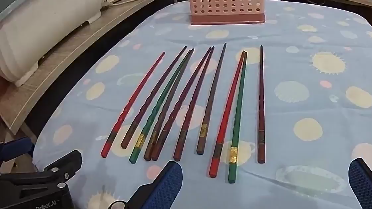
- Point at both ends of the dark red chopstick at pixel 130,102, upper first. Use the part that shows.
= 164,52 and 102,157
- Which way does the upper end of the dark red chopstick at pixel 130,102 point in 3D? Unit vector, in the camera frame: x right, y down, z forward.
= x=0.30, y=-0.71, z=0.64
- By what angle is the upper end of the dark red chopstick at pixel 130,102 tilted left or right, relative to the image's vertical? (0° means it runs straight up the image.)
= 31 degrees right
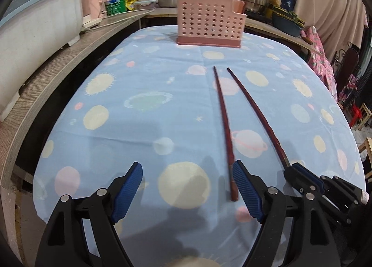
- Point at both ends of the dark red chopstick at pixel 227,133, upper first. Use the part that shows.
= 214,66 and 234,201
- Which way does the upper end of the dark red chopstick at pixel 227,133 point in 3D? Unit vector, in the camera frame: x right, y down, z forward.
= x=0.04, y=-0.84, z=0.55
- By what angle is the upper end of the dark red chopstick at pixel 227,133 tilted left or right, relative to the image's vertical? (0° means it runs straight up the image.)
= 8 degrees left
